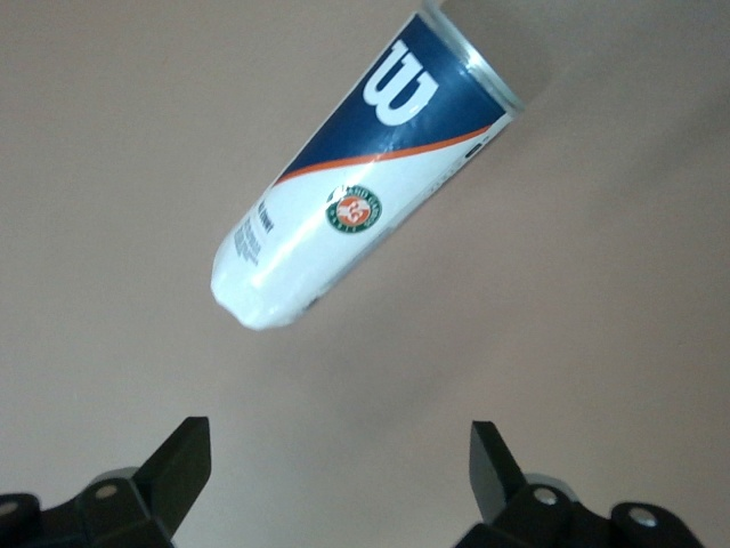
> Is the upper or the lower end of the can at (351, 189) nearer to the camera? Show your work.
Ends: upper (484, 55); lower (229, 312)
Axis, lower to upper (right, down, forward): x=0.68, y=-0.58, z=-0.45
Result: upper
